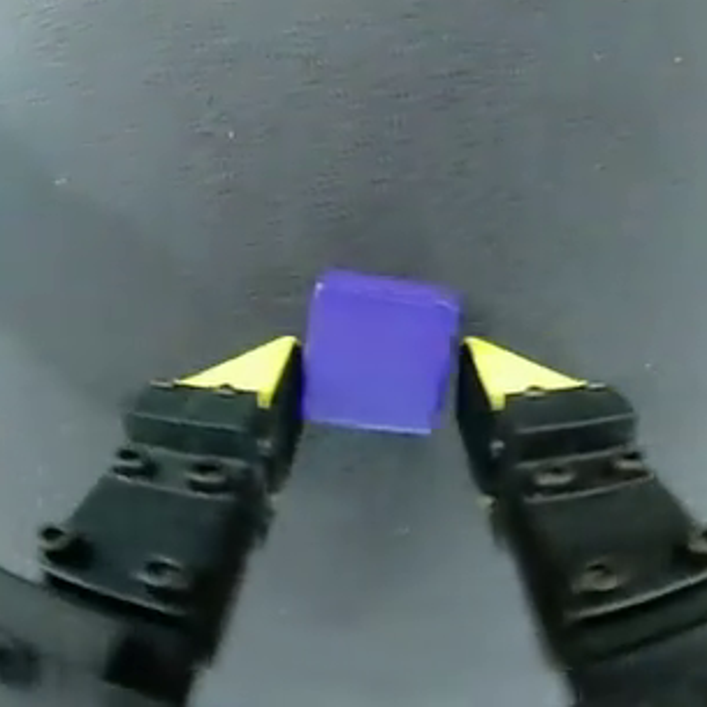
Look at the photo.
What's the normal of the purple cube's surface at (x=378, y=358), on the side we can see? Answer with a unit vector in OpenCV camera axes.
x=-0.03, y=0.25, z=-0.97
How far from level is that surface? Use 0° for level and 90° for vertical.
2 degrees
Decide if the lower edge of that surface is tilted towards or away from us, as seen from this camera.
Away from us
